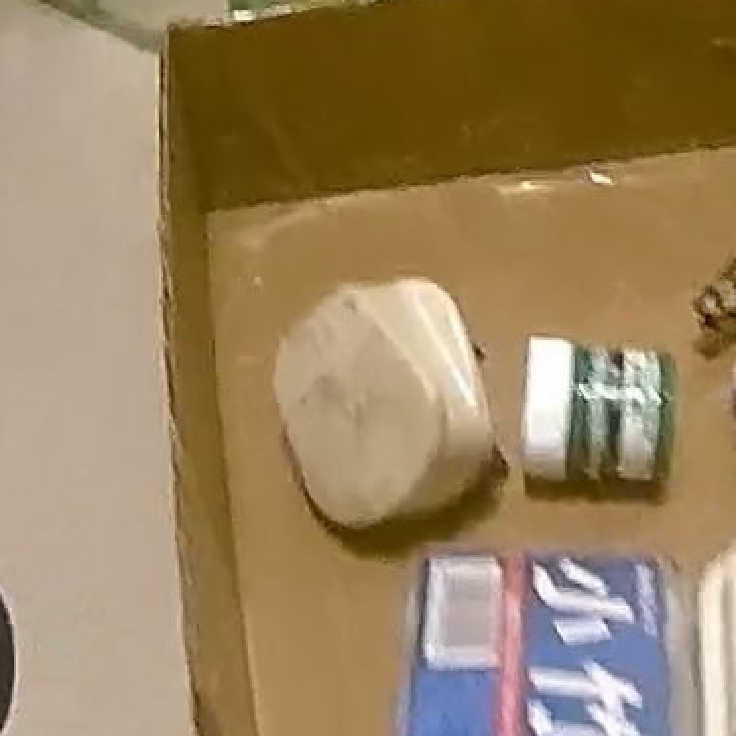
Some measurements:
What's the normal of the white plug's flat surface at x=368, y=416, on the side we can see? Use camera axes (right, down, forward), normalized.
[-0.62, -0.02, -0.79]
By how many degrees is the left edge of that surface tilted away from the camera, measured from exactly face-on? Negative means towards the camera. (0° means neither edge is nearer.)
38
